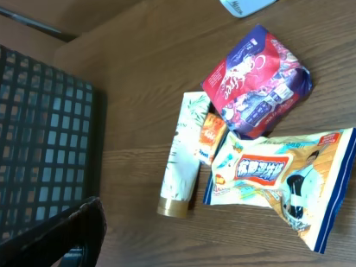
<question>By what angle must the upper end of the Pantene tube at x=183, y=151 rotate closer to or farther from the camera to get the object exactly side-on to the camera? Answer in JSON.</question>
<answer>{"turn": "closer", "degrees": 3}</answer>
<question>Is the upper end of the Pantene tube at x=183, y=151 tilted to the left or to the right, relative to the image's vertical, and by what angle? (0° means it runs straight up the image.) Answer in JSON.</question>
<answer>{"direction": "right", "degrees": 11}</answer>
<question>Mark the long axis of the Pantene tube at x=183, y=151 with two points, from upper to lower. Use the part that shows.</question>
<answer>x=196, y=90 and x=170, y=216</answer>
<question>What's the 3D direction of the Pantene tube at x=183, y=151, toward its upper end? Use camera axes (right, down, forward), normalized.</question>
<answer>(0.19, -0.97, 0.11)</answer>
